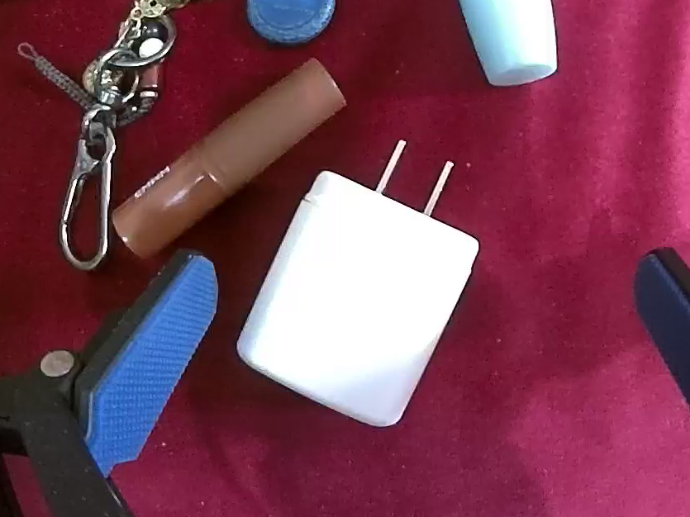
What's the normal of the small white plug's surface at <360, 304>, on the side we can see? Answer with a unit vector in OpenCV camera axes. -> [-0.15, 0.04, -0.99]
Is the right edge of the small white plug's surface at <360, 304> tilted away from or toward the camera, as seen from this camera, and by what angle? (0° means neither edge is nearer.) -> toward by 7°
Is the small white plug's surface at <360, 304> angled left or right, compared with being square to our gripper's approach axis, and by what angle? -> right by 1°
